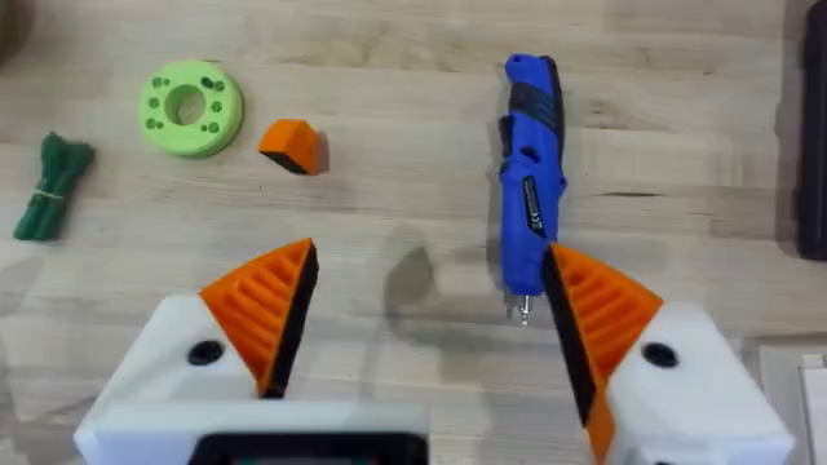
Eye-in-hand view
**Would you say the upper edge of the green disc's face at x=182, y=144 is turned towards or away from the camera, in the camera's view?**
away from the camera

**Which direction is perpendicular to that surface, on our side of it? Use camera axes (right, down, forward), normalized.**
[-0.05, -0.10, -0.99]

